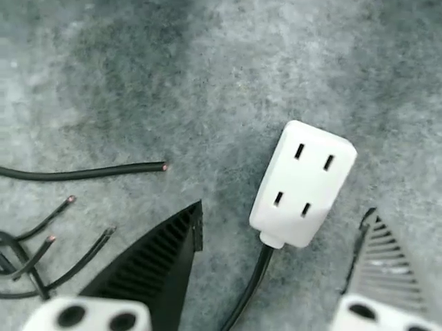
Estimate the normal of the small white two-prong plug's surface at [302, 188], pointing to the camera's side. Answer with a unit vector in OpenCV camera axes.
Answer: x=-0.25, y=0.20, z=-0.95
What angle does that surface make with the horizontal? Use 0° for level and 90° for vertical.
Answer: 1°
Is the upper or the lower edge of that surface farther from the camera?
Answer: lower
